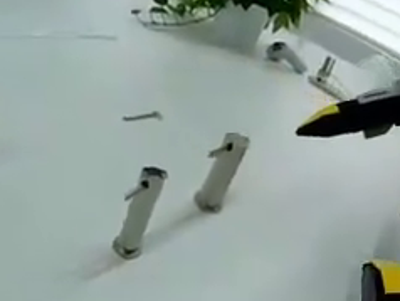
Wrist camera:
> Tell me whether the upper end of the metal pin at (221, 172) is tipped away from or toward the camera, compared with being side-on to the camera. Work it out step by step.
Ends: upper (238, 134); lower (204, 210)
Axis, lower to upper (right, down, forward): x=0.32, y=-0.81, z=-0.50
Result: Toward the camera.
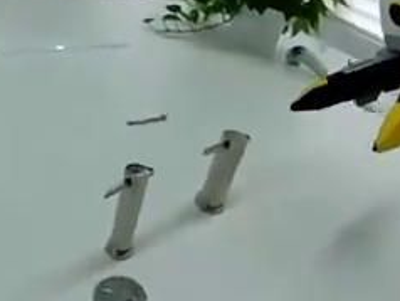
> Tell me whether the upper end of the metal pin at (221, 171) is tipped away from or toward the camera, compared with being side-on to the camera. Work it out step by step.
Ends: upper (236, 130); lower (206, 212)
Axis, lower to upper (right, down, forward): x=0.27, y=-0.83, z=-0.49
Result: Toward the camera.
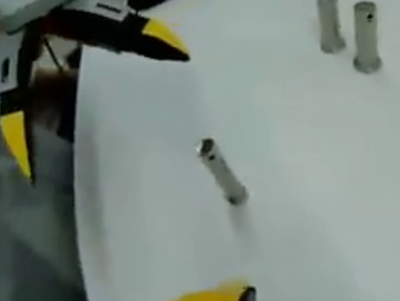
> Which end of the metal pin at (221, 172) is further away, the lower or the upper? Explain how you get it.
Ends: upper (202, 140); lower (241, 203)
Axis, lower to upper (right, down, forward): x=-0.38, y=-0.59, z=-0.72
Result: The lower end.
